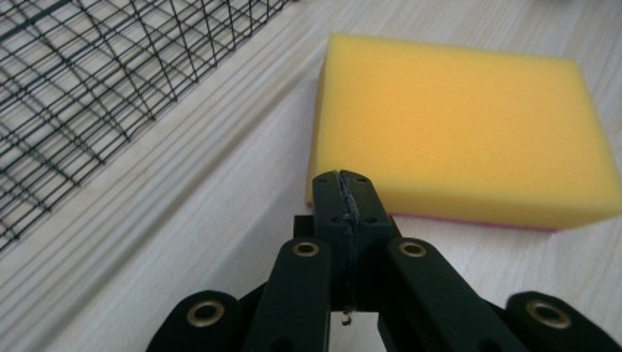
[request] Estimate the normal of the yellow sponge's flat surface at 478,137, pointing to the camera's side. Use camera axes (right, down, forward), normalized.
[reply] [0.04, -0.40, -0.92]
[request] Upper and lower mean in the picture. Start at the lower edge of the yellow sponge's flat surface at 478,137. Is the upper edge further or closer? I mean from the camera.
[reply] Further
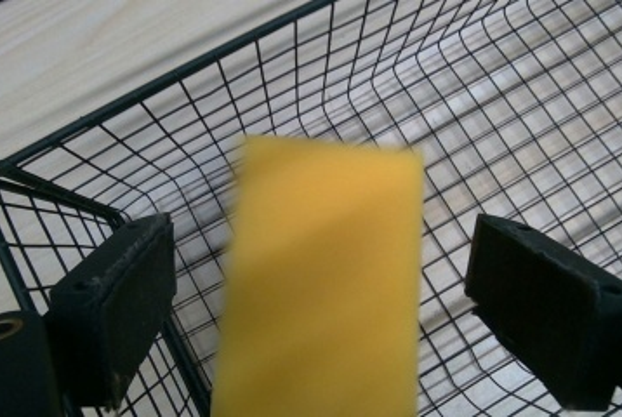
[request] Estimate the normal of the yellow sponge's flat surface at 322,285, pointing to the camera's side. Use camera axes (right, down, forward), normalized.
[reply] [0.03, -0.21, -0.98]
